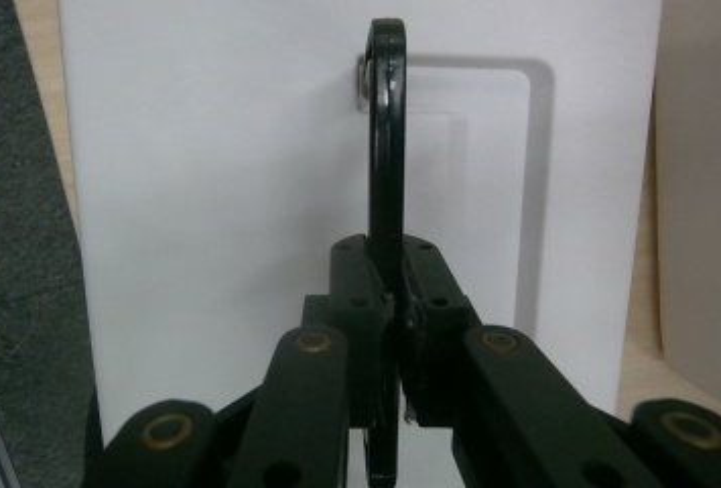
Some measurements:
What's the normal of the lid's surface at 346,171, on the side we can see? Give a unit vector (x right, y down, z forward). [0.10, 0.20, -0.98]
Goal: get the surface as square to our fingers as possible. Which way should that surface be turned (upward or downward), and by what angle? Turn it 7 degrees downward.
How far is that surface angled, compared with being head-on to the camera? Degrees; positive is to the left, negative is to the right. -4
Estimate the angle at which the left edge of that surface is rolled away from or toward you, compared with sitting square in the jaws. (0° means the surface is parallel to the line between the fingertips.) 3 degrees toward me.
